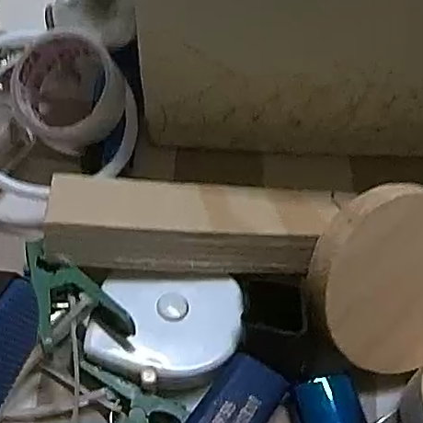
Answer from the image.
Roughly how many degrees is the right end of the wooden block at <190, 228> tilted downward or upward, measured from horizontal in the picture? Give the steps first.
Ends: right <336, 233>; left <44, 218>
Result: Downward by 3 degrees
